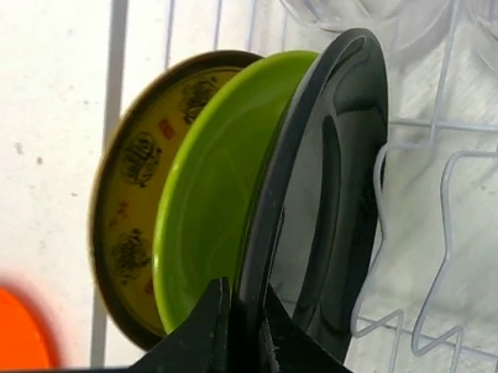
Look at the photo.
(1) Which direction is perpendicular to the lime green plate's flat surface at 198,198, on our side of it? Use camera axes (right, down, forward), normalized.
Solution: x=0.80, y=0.20, z=-0.56
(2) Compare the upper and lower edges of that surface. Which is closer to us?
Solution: upper
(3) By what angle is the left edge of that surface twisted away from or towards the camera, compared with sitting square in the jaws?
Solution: 53° towards
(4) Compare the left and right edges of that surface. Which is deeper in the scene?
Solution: right
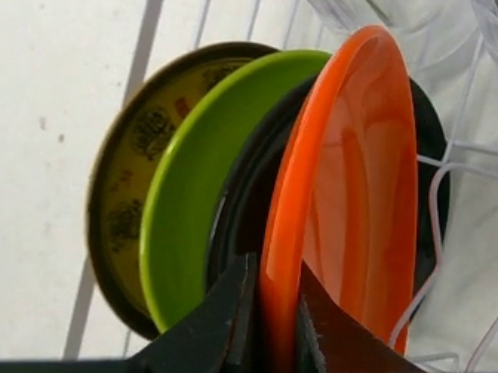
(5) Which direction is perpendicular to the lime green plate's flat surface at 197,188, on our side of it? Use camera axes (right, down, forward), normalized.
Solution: x=0.61, y=0.24, z=-0.76
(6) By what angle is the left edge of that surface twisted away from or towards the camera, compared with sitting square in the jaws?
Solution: 40° towards
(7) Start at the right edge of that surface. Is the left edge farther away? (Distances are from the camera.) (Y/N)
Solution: N
